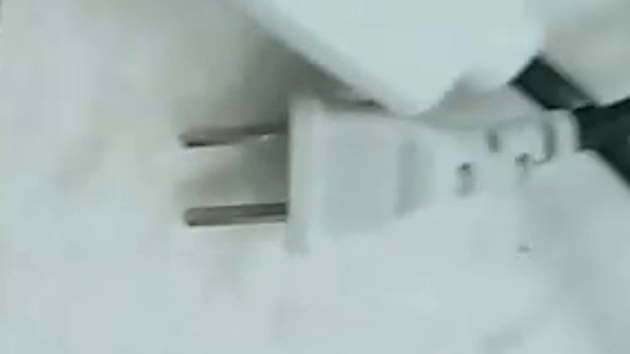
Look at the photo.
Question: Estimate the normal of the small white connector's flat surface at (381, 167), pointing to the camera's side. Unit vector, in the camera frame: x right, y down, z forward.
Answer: [0.20, 0.28, -0.94]

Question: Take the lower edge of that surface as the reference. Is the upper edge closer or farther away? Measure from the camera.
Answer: closer

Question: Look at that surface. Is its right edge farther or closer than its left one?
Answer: farther

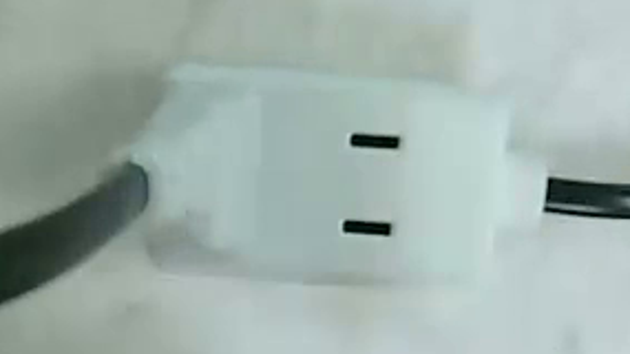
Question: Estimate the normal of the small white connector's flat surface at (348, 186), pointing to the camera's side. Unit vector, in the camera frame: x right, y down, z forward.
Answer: [0.03, 0.05, -1.00]

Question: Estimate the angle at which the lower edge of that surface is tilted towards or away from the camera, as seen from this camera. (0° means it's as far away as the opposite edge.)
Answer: 3° away

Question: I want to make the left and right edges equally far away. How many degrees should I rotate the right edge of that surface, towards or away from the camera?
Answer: turn it 4° towards the camera

